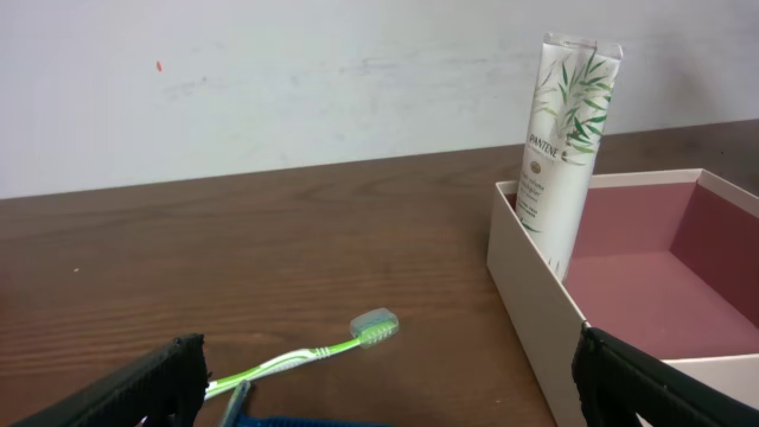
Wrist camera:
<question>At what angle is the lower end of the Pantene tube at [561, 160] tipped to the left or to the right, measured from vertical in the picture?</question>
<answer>9 degrees left.</answer>
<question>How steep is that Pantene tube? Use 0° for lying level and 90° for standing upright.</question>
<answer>83 degrees.</answer>
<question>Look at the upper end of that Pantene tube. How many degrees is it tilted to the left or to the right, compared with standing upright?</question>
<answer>2 degrees left.</answer>
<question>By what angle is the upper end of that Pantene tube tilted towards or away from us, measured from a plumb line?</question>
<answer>7 degrees away.</answer>
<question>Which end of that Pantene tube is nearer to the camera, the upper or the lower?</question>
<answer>Upper.</answer>
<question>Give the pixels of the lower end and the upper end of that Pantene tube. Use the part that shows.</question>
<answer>[542, 275] and [582, 33]</answer>
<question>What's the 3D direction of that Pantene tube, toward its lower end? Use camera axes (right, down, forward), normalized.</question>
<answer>[0.03, 0.91, 0.41]</answer>
